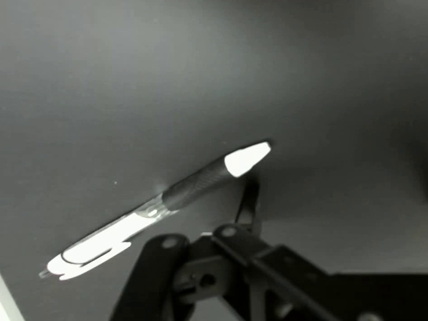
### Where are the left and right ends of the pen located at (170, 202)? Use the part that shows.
(43, 280) and (268, 142)

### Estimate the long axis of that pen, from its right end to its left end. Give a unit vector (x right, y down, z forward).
[-0.76, 0.49, 0.43]

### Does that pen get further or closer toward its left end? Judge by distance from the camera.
further

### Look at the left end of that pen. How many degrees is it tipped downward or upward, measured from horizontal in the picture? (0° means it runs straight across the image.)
31° down

